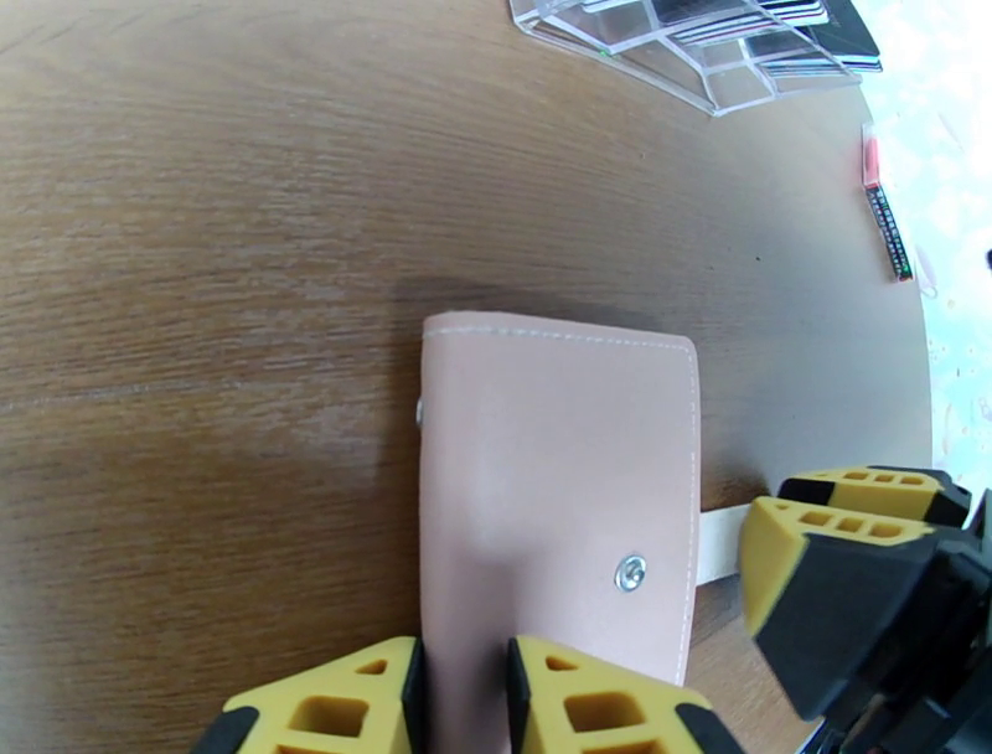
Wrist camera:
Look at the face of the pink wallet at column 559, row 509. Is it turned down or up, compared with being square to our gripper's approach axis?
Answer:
up
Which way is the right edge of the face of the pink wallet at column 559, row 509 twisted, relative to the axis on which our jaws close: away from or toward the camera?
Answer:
away from the camera
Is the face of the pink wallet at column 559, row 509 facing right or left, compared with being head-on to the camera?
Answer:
right
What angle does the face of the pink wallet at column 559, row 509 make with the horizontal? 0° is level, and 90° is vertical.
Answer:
4 deg
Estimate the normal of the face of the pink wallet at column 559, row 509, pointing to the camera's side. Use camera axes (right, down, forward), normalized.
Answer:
[0.47, -0.06, -0.88]
